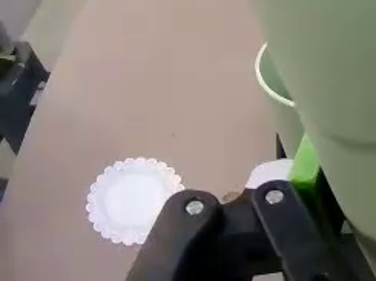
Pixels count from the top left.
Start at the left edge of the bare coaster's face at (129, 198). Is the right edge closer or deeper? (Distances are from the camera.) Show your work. Normal (right, down, forward): (-0.26, -0.66, -0.71)
Result: closer
